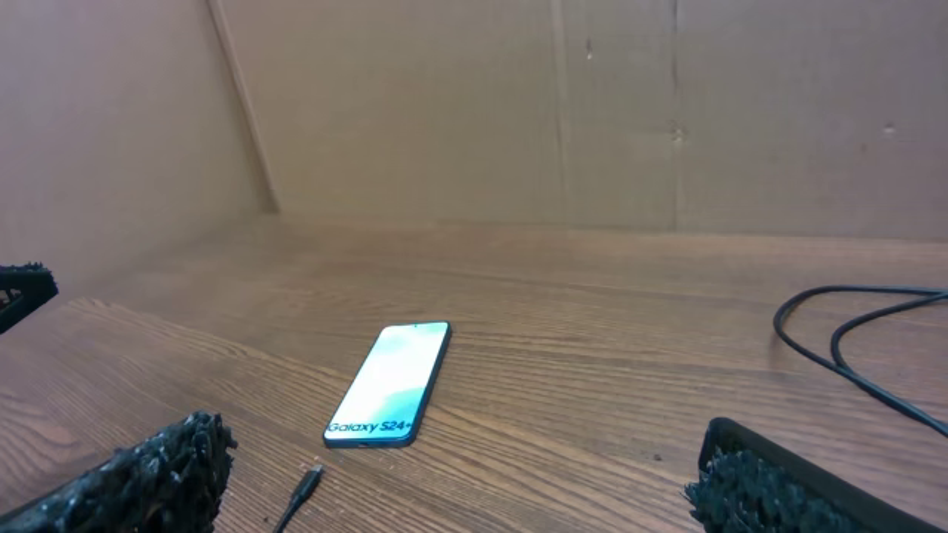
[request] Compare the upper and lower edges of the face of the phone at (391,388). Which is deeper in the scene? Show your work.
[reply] Normal (right, down, forward): [-0.21, -0.88, -0.42]
Result: Upper.
